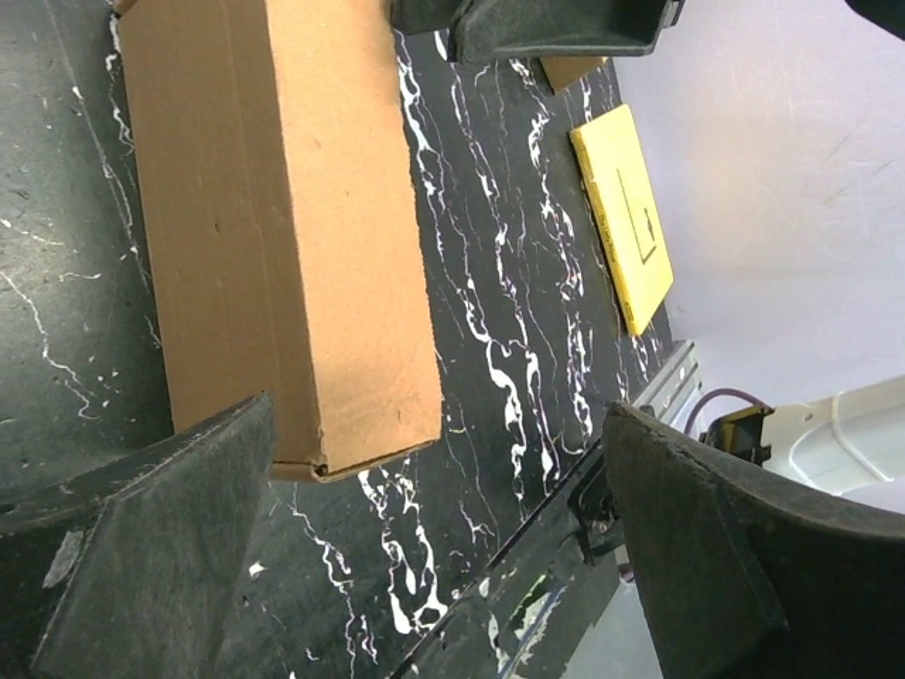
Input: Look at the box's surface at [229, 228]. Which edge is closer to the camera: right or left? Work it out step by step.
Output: Normal (right, down, forward): x=-0.61, y=0.10, z=-0.79
Result: the right edge
